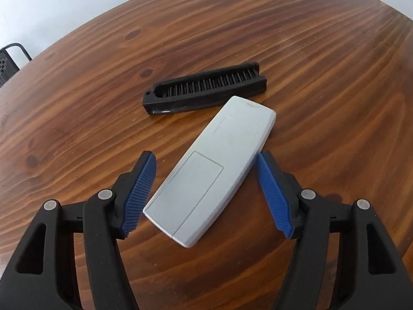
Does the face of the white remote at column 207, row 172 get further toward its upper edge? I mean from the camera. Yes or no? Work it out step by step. Normal (right, down, forward): (-0.17, -0.38, -0.91)
Result: yes
